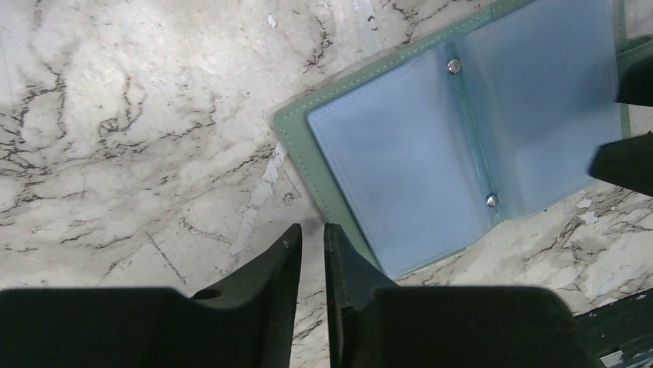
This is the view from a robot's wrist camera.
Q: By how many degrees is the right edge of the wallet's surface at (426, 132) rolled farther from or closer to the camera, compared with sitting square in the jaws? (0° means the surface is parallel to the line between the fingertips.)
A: Farther by 4 deg.
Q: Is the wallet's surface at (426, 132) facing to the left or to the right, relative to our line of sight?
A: Right.
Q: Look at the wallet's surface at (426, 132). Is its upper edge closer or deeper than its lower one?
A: Closer.
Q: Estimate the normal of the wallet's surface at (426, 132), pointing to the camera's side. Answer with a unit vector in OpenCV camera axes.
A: (0.07, 0.31, -0.95)
